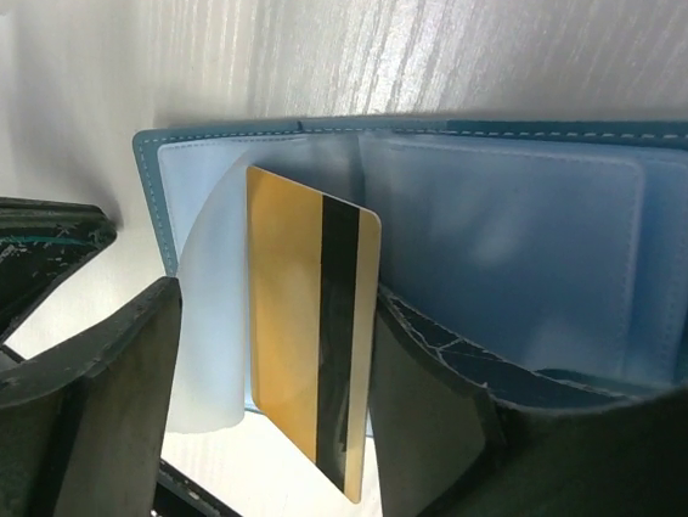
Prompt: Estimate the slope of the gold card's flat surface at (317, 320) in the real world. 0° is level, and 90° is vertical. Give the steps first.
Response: Normal (right, down, forward): [-0.67, 0.22, -0.71]
Up: [-0.42, 0.39, -0.82]
Result: 18 deg

